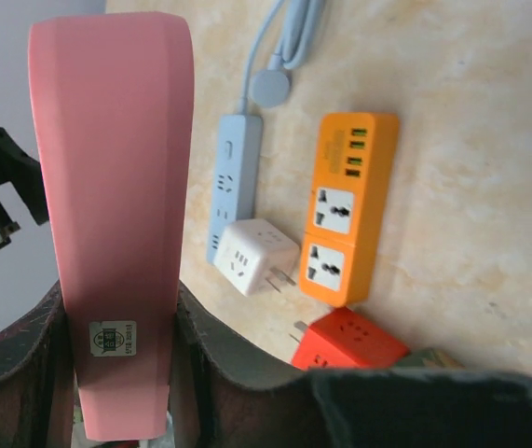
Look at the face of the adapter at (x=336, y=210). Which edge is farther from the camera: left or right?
the left edge

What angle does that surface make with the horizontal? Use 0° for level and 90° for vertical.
0°

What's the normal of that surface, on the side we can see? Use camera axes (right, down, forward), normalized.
[-0.69, 0.08, -0.72]

